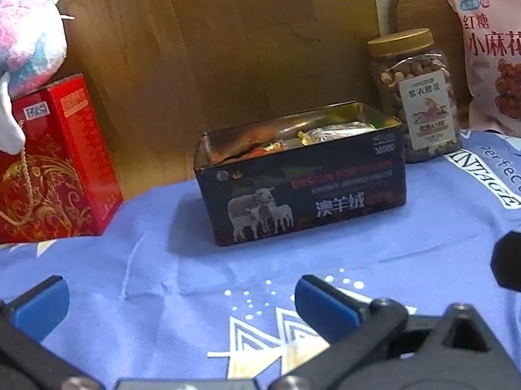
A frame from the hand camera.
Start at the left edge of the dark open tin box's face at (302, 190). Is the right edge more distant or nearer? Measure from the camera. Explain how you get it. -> Normal (right, down, forward): x=0.09, y=0.41, z=-0.91
Result: More distant.
